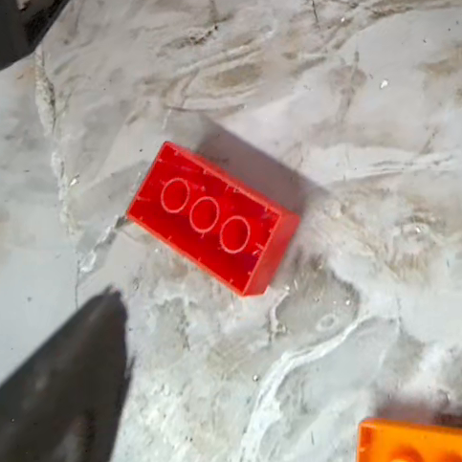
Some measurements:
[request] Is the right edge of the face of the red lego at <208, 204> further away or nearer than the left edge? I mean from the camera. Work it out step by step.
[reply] Normal (right, down, forward): x=-0.46, y=-0.01, z=-0.89
Result: Nearer
